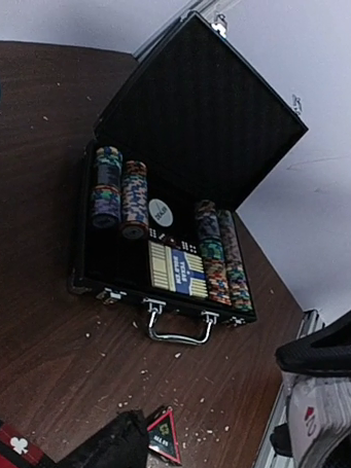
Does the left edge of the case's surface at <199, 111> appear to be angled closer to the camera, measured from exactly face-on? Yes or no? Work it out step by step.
Normal (right, down, forward): x=0.33, y=0.60, z=-0.73
Result: Yes.
